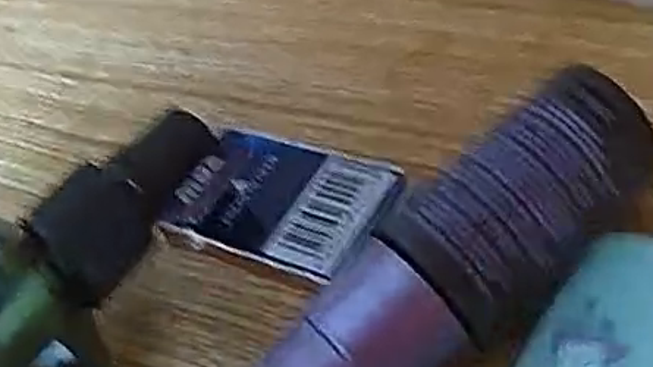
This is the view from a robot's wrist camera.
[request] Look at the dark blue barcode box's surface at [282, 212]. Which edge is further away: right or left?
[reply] left
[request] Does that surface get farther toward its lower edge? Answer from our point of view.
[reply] no
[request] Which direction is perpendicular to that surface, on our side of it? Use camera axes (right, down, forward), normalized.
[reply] [-0.33, -0.65, -0.69]
